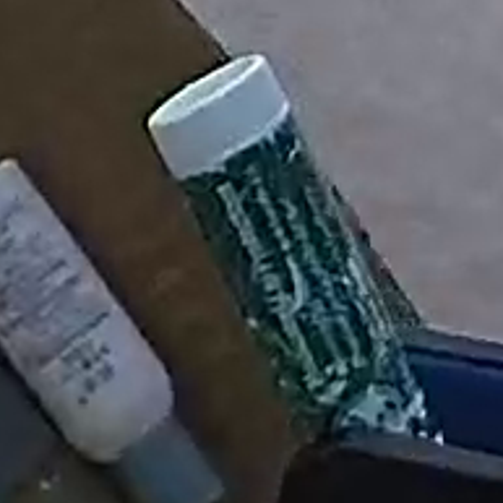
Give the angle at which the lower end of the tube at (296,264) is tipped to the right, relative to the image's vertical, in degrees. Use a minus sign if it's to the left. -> 25
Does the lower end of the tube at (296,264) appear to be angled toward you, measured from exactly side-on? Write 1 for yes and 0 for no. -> 0
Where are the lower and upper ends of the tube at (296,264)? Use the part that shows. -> (383,456) and (202,74)
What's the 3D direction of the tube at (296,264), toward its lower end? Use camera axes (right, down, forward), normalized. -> (0.46, 0.86, 0.21)
